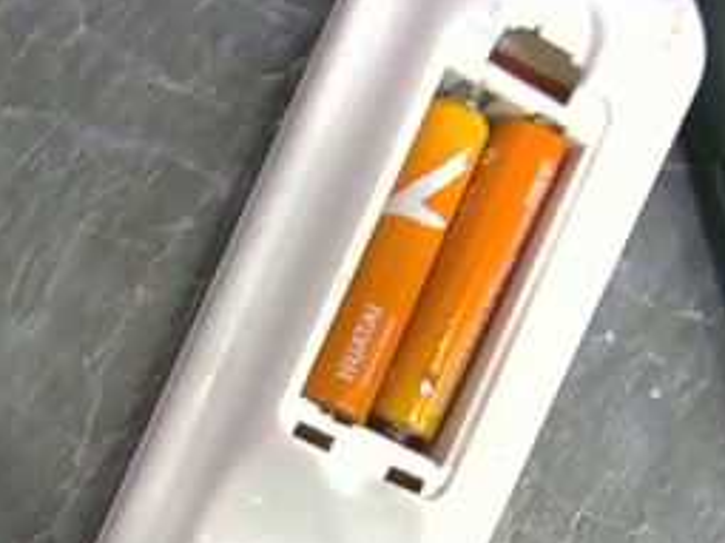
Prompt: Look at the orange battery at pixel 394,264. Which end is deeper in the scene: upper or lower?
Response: The upper end

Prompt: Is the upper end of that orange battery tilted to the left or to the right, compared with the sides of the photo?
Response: To the right

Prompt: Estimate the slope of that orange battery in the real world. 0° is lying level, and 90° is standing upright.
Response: 2°

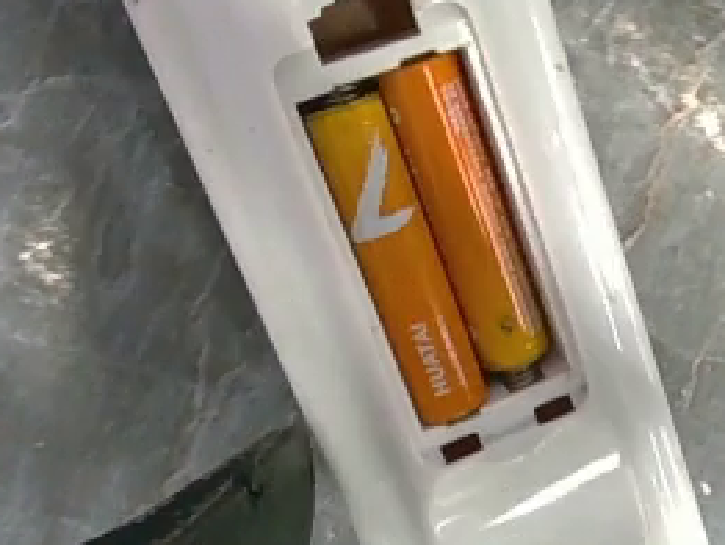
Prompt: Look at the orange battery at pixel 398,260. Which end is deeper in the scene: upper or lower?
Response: The lower end

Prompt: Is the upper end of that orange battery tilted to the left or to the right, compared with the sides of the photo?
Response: To the left

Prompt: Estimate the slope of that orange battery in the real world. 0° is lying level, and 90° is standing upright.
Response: 1°

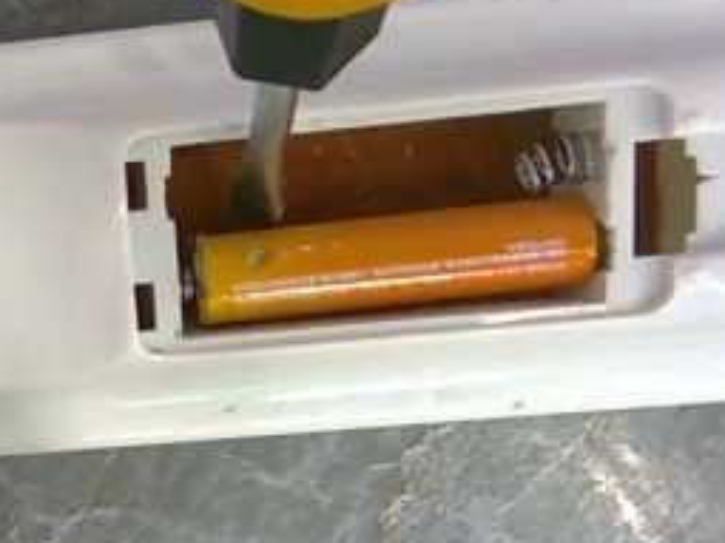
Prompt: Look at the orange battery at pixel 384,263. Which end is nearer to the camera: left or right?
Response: The left end

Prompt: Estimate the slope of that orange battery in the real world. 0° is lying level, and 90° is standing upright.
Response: 2°

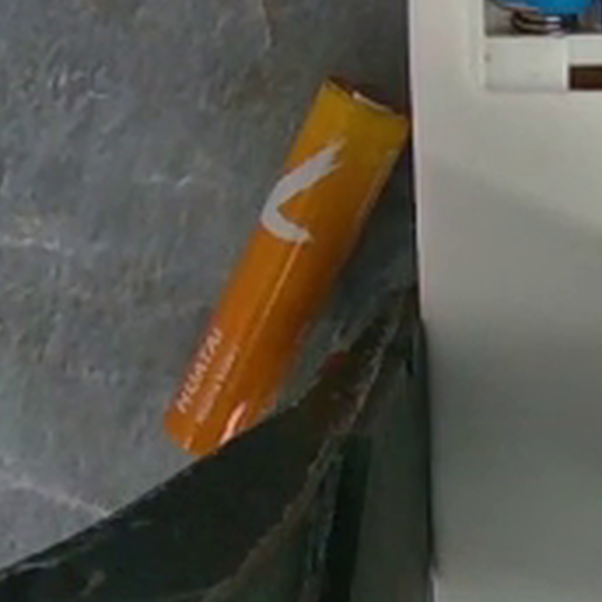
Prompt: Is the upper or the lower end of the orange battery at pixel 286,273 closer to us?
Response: The upper end

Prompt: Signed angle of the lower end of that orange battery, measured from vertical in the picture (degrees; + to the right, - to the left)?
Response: -27

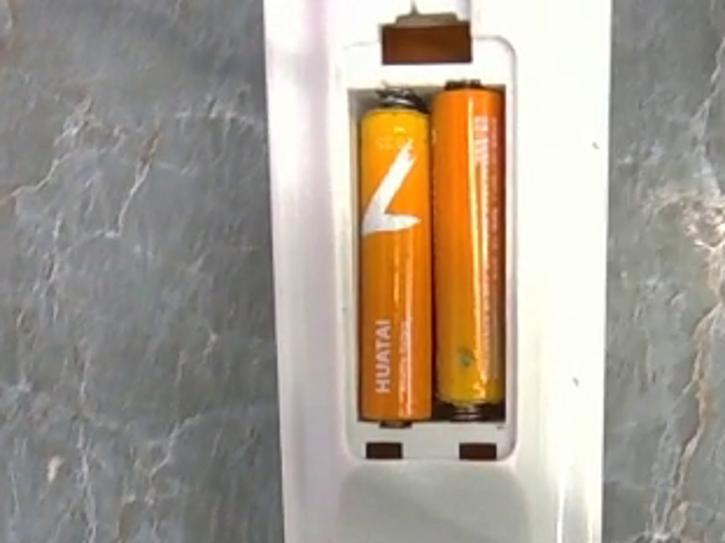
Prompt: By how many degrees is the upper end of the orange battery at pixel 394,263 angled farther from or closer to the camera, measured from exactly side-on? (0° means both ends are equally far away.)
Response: 6° farther from the camera

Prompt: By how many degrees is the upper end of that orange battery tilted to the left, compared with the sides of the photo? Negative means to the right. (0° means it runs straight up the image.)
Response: 0

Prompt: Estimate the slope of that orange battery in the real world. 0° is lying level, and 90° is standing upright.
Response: 1°

